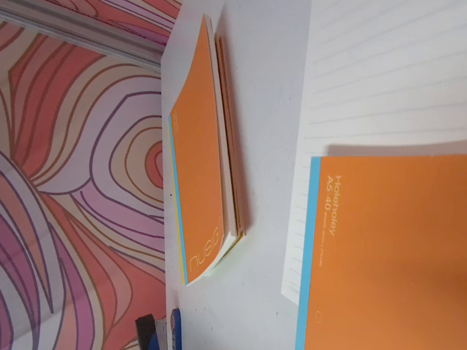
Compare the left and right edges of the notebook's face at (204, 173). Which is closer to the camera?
Right.
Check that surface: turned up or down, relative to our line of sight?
Up.
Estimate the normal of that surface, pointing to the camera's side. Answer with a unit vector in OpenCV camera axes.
[-0.93, -0.13, -0.35]
